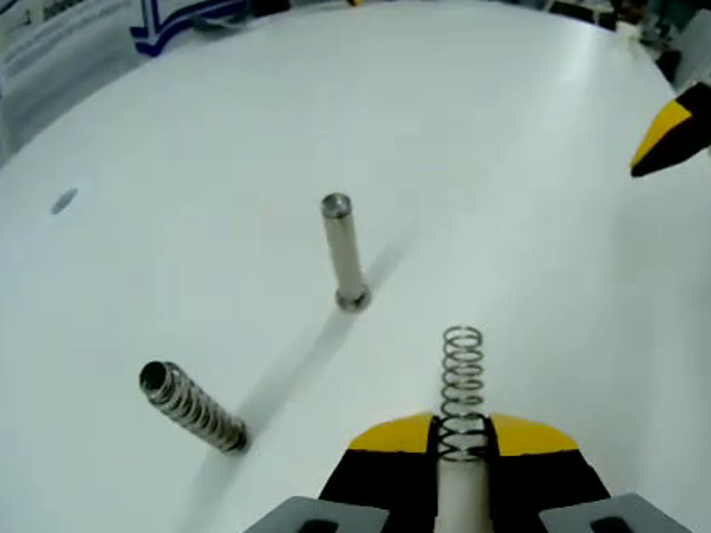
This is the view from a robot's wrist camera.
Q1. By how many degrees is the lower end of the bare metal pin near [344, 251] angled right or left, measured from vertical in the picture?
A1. Right by 10 degrees.

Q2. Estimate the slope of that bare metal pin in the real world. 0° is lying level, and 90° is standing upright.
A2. 89 degrees.

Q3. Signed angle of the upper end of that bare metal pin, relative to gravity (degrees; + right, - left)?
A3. 0

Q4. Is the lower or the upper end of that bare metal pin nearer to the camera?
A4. The upper end.

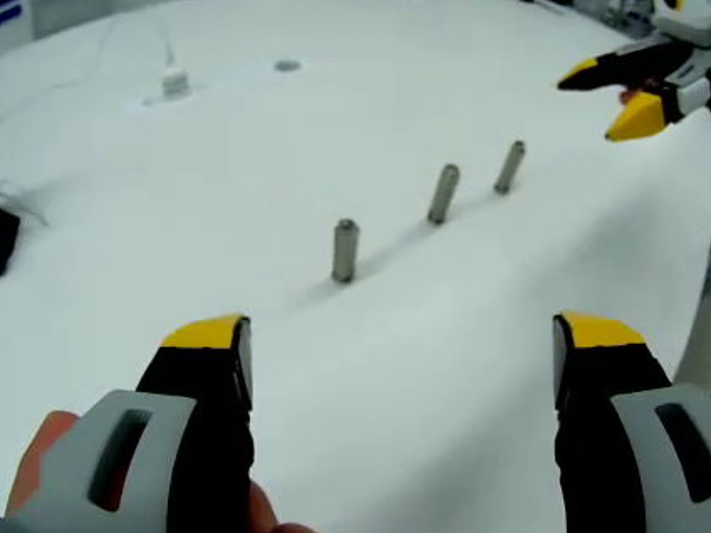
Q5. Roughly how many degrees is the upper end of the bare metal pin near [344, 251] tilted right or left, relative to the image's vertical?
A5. Right by 5 degrees.

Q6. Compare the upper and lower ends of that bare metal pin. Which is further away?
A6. The lower end.

